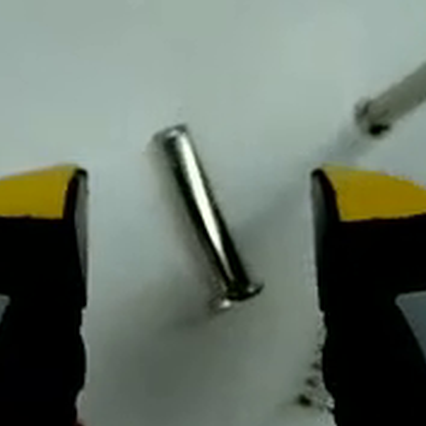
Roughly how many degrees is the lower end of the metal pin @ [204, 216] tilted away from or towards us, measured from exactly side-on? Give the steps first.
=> Ends: lower [241, 303]; upper [170, 127]
Axis, upper to lower (right, down, forward): (0.36, 0.93, -0.13)
Result: towards us by 8 degrees
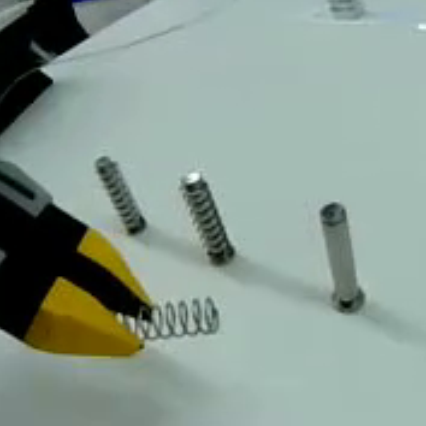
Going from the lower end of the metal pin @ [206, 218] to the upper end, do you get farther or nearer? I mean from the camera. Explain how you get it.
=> Ends: upper [189, 174]; lower [224, 262]
Axis, lower to upper (right, down, forward): (-0.29, -0.77, -0.57)
Result: nearer
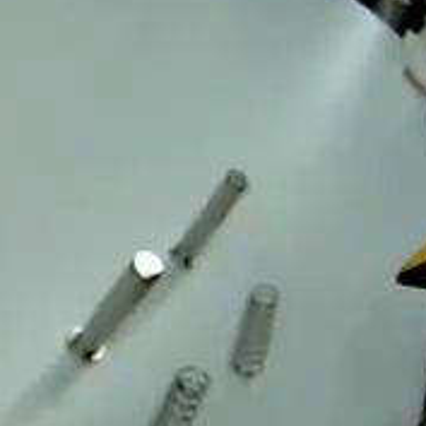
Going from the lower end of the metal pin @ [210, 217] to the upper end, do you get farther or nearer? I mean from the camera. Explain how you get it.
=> Ends: upper [241, 171]; lower [177, 262]
Axis, lower to upper (right, down, forward): (0.50, -0.66, -0.56)
Result: nearer
